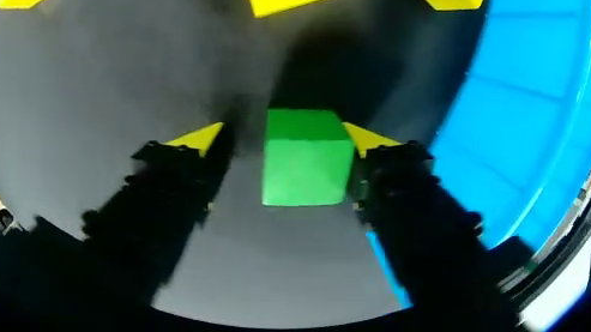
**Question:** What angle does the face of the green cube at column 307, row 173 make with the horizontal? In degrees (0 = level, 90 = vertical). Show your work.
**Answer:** Normal (right, down, forward): x=0.10, y=0.56, z=-0.82
Up: x=0.09, y=0.55, z=-0.83
Result: 1 degree

